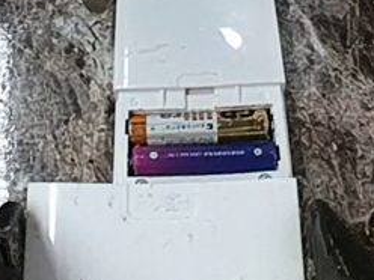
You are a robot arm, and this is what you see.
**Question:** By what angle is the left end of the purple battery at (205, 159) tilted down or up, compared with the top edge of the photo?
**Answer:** 3° down

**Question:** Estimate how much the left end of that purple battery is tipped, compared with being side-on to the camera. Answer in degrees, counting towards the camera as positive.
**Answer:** 2

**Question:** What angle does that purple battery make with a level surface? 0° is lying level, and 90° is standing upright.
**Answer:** 0°

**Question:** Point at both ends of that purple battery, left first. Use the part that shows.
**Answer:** (131, 162) and (278, 154)

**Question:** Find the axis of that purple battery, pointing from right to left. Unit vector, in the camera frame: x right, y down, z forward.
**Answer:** (-1.00, 0.05, 0.00)

